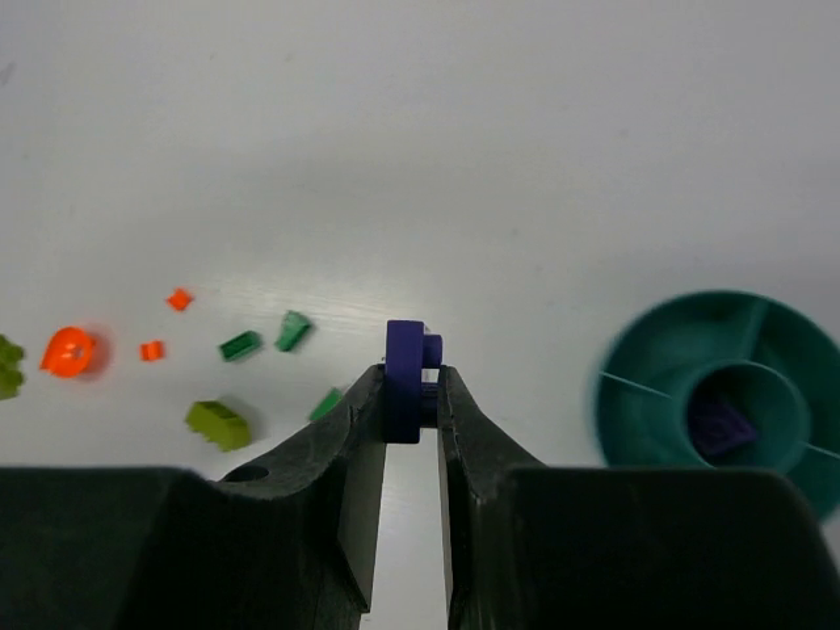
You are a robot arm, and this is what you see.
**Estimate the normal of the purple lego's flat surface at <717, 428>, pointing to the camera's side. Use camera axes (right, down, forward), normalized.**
(-0.34, -0.70, -0.63)

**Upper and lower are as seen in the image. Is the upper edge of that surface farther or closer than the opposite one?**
Farther.

